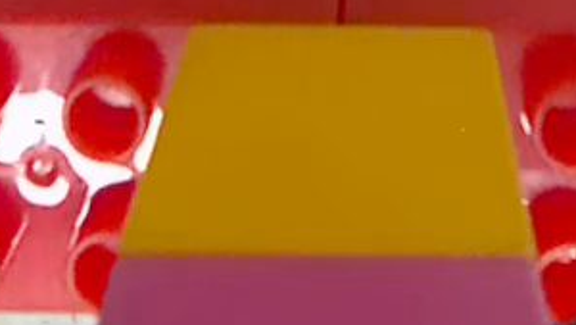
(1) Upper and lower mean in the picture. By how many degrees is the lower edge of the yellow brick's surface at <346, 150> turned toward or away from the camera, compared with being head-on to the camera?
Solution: Toward by 61 degrees
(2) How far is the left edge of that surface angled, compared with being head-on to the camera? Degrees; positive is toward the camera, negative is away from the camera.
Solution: -2
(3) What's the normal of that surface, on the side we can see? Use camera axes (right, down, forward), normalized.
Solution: x=-0.03, y=-0.87, z=-0.49
